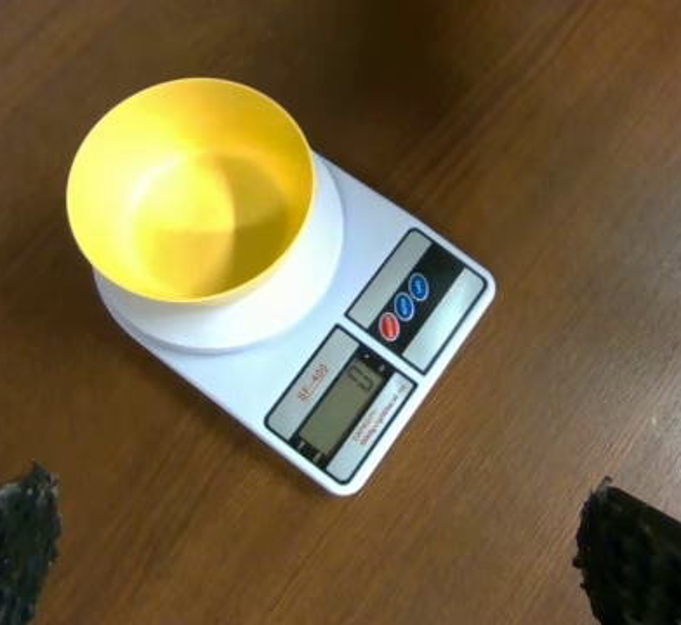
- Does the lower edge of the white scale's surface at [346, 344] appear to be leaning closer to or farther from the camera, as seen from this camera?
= closer
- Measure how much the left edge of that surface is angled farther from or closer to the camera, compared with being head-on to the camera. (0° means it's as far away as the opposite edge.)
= 6° closer
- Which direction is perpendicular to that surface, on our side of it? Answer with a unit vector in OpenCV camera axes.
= x=0.09, y=-0.22, z=-0.97
